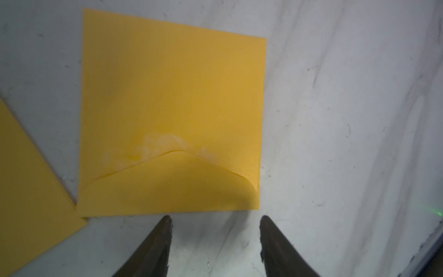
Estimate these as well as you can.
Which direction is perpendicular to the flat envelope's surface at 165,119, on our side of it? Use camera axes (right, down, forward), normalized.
(0.20, 0.04, -0.98)
